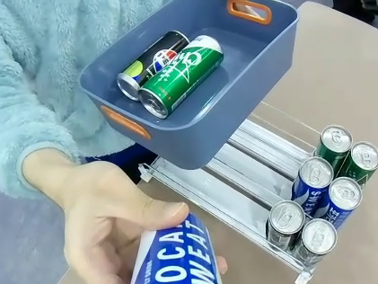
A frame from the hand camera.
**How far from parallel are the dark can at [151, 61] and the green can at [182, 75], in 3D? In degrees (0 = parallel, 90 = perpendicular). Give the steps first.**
Ends: left [120, 90]; right [183, 33]
Axis, right to left (right, down, forward): x=-0.61, y=0.70, z=-0.37
Other ends: right [217, 41]; left [147, 110]
Other axis, left to right: x=0.61, y=-0.71, z=0.35
Result: 1 deg

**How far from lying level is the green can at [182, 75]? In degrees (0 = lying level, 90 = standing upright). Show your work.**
Ends: right [217, 41]; left [147, 110]
Axis, left to right (right, down, forward): x=0.61, y=-0.71, z=0.35
Up: x=-0.15, y=-0.53, z=-0.84
Result: 1 deg

